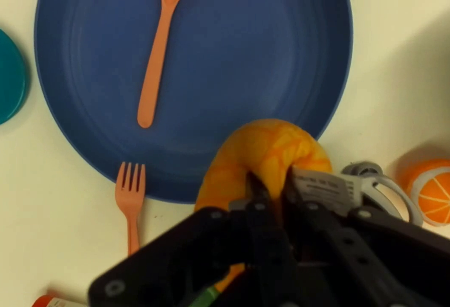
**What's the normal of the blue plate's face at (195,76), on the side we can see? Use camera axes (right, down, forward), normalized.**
[-0.02, 0.13, -0.99]

